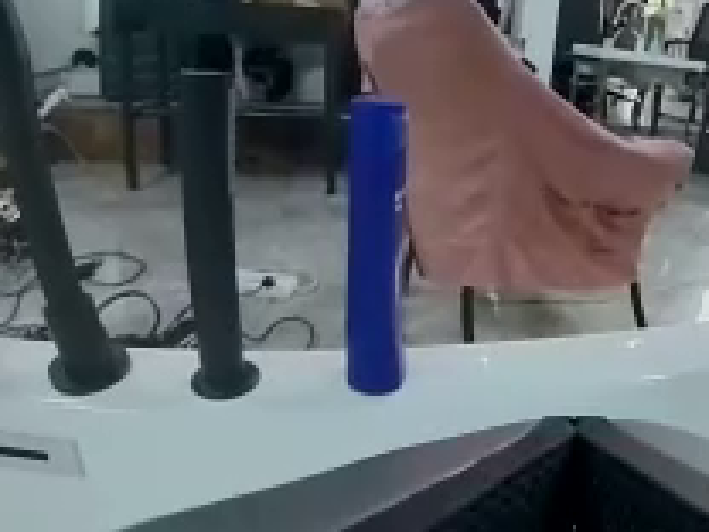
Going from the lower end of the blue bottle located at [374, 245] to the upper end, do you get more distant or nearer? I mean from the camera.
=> nearer
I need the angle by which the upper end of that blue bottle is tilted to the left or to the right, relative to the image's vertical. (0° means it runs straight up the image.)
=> 1° right
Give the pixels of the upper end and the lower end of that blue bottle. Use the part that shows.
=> [379, 100] and [376, 394]
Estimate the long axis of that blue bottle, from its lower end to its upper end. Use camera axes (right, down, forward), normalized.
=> [-0.01, -0.91, -0.41]
